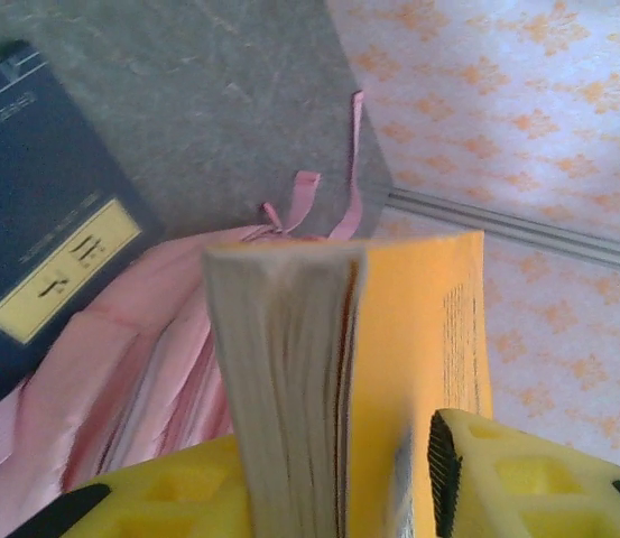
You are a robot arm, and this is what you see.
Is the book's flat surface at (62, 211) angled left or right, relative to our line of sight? Right.
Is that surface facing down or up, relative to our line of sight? Down.
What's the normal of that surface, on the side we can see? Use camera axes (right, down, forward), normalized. [0.85, 0.27, -0.46]
